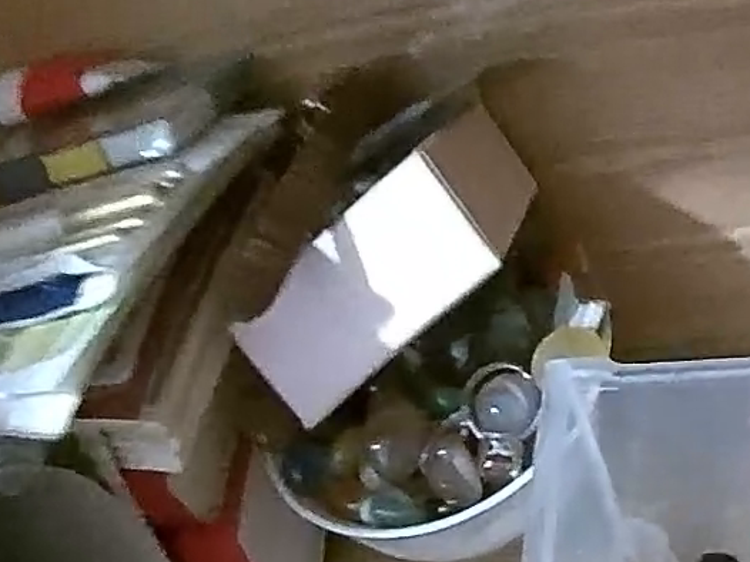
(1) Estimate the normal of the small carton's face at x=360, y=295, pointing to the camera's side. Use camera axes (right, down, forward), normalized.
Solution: x=-0.25, y=0.38, z=-0.89
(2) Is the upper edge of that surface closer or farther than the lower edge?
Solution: Closer.
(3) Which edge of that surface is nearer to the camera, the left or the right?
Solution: Right.
